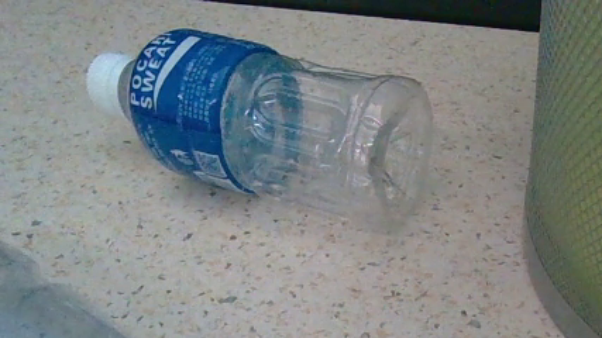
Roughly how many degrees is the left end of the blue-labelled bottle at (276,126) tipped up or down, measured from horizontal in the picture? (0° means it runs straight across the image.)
Up by 16°

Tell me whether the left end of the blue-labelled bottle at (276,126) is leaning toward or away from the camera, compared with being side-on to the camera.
Away from the camera

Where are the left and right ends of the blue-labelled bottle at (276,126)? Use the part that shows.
(89,73) and (428,170)

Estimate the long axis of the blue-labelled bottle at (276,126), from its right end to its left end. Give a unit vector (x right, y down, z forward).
(-0.94, -0.23, 0.26)

